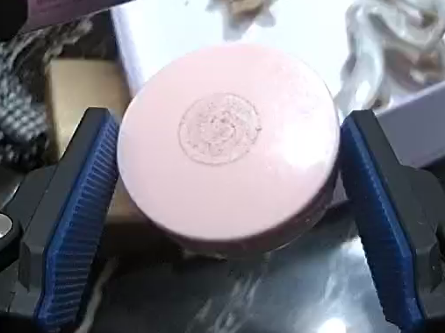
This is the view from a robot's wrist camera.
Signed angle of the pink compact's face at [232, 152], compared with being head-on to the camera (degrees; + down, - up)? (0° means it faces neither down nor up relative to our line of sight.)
-25
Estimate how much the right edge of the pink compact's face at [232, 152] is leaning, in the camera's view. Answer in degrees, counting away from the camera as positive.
-10
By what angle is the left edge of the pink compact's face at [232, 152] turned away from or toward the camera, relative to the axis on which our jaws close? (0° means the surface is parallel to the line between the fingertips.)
Away from the camera by 10°.
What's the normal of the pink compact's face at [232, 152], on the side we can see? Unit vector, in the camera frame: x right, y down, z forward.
[-0.17, -0.39, -0.90]
